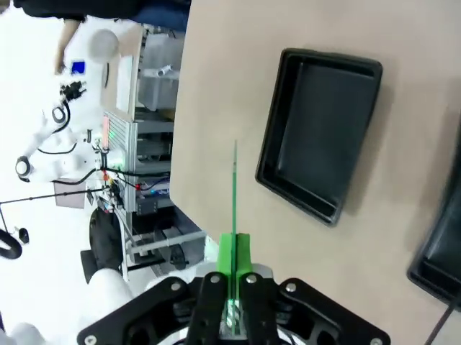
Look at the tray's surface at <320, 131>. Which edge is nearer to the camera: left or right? right
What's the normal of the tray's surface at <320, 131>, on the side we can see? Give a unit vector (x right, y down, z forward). x=-0.79, y=0.07, z=-0.61
